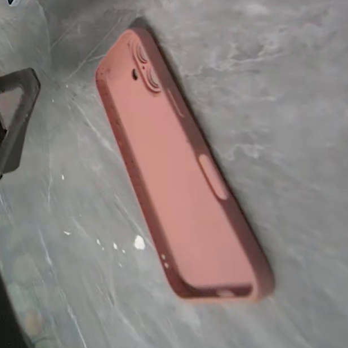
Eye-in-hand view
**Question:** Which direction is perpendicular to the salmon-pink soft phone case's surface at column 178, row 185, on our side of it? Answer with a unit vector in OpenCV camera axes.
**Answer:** x=-0.78, y=0.17, z=-0.61

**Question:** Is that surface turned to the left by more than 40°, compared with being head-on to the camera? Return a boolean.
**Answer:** True

